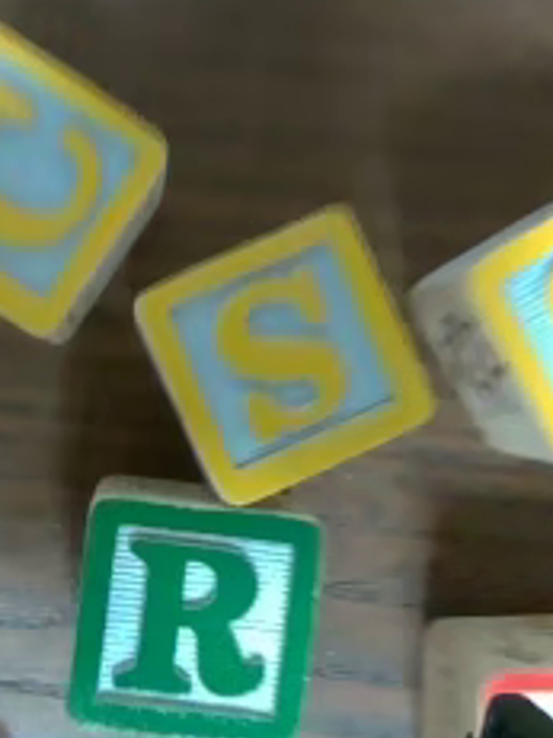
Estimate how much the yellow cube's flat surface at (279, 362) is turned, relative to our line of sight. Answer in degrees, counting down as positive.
-2
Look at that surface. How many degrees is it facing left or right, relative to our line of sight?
right by 8 deg
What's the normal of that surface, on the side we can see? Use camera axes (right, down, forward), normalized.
(0.14, -0.03, -0.99)
